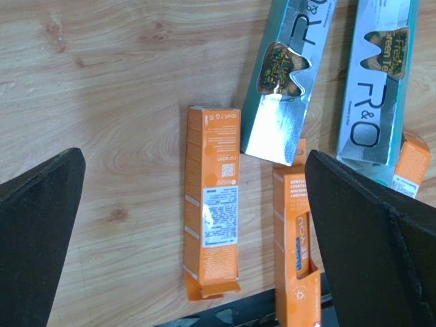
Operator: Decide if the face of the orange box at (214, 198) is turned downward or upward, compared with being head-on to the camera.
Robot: downward
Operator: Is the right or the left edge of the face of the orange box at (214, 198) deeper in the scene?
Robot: the right edge
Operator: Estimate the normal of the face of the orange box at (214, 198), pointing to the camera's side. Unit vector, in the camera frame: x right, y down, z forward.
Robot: (0.37, 0.20, -0.91)
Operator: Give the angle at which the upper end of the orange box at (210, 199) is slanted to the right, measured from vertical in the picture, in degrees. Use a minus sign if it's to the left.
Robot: 1
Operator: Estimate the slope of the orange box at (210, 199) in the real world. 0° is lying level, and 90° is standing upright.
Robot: 1°
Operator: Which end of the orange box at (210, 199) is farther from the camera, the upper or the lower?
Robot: the lower end
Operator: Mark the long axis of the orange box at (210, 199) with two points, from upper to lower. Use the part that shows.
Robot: (211, 106) and (209, 301)
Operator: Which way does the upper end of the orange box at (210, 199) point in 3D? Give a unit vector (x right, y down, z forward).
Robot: (0.02, -0.98, -0.21)
